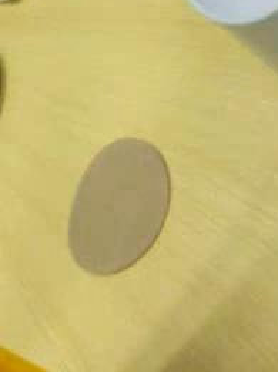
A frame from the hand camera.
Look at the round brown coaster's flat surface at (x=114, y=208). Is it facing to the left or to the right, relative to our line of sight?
Left
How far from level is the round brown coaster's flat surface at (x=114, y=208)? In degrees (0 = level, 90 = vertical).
1 deg
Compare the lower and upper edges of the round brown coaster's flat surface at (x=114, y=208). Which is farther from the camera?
Upper
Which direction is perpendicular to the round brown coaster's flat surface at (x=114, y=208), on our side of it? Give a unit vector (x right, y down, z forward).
[-0.71, -0.19, -0.68]
